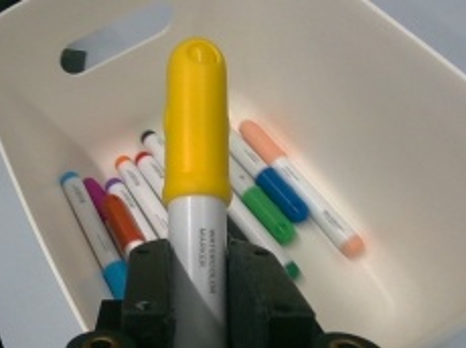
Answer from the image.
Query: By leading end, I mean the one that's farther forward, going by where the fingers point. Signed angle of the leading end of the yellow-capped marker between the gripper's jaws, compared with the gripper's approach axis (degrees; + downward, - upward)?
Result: -59
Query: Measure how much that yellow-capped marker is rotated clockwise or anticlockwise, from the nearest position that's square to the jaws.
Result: 1° anticlockwise
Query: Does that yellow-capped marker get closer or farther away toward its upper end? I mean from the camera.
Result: Farther away
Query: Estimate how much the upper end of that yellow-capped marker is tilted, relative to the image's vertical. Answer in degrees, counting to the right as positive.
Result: -3
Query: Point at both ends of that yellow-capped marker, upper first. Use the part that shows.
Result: column 193, row 37 and column 201, row 204
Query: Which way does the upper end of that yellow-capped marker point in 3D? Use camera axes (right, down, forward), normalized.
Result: x=-0.07, y=-0.93, z=0.36
